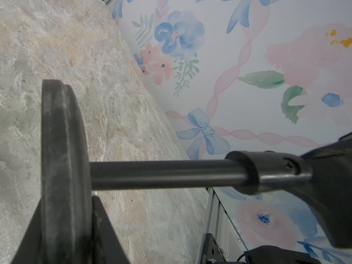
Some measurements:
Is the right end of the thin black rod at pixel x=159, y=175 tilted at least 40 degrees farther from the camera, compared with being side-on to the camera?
no
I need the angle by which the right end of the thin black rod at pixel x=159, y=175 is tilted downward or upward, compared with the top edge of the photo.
2 degrees upward
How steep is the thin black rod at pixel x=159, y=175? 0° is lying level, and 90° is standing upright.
35 degrees
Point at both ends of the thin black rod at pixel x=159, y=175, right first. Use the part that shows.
x=247, y=173 and x=90, y=177
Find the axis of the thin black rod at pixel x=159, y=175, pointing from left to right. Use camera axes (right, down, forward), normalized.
[0.83, -0.04, 0.56]
